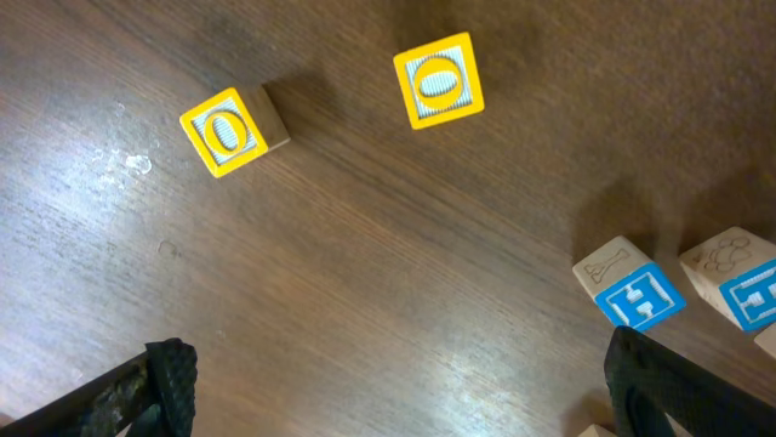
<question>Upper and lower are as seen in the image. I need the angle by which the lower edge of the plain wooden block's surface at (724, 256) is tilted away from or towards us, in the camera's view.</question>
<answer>Towards by 48 degrees.</answer>
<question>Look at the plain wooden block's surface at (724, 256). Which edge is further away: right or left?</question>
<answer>Left.</answer>
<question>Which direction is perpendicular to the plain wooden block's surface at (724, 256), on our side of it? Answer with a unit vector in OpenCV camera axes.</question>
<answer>(-0.63, -0.74, -0.23)</answer>
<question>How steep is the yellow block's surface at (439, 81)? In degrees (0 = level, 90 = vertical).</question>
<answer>0 degrees.</answer>
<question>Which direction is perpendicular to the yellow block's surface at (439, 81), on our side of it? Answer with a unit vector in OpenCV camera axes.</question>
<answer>(-0.09, 0.35, -0.93)</answer>
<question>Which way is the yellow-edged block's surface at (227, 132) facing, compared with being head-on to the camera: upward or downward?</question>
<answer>Down.</answer>
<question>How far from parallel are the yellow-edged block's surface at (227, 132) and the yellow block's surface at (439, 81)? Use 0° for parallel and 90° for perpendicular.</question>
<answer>1 degree.</answer>
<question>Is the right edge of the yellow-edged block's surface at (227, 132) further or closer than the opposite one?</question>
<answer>Closer.</answer>
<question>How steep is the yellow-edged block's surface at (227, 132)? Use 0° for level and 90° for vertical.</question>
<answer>2 degrees.</answer>
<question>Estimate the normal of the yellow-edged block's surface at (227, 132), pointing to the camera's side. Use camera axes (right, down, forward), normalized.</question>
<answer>(-0.07, 0.35, -0.93)</answer>
